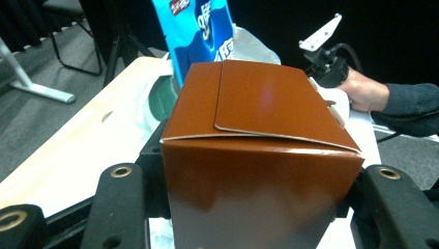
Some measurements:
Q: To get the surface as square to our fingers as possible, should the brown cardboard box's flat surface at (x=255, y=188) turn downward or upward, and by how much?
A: turn it 15 deg upward
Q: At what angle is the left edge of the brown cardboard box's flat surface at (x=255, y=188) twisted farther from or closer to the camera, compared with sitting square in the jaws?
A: 1 deg farther from the camera
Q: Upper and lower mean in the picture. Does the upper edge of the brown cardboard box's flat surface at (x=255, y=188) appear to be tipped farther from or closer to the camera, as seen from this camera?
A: closer to the camera
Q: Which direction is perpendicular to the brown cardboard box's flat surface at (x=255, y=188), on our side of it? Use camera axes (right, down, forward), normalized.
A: (-0.02, 0.53, -0.85)
